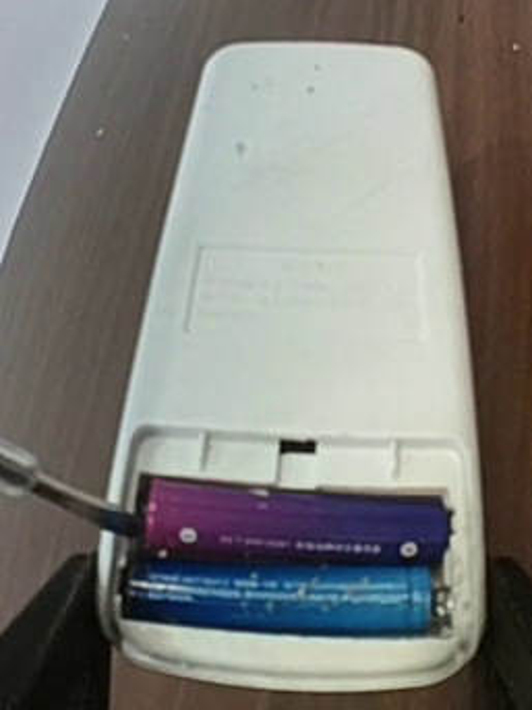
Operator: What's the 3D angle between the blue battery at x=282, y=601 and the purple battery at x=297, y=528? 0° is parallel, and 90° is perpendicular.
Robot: 3 degrees
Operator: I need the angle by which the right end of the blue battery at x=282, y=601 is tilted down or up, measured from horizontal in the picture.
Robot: down by 2 degrees
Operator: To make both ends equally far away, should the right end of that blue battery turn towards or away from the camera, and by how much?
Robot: turn it away from the camera by 1 degree
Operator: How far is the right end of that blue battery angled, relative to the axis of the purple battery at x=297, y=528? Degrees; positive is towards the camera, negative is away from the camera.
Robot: 0
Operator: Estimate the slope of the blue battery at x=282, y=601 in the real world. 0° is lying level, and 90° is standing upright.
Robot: 48 degrees
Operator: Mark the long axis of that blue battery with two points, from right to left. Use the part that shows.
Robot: x=439, y=602 and x=125, y=589
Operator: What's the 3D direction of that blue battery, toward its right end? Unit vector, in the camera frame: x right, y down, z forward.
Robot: (1.00, 0.04, -0.06)
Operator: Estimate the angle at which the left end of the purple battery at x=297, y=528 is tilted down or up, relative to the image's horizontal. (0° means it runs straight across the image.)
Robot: up by 5 degrees
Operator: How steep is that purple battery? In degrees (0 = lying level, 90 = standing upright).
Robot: 48 degrees
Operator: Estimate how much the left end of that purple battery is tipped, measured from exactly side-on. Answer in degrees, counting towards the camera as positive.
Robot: -1
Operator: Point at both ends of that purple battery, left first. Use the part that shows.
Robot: x=145, y=511 and x=449, y=536
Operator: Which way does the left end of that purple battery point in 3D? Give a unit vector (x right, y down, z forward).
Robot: (-0.99, -0.08, 0.08)
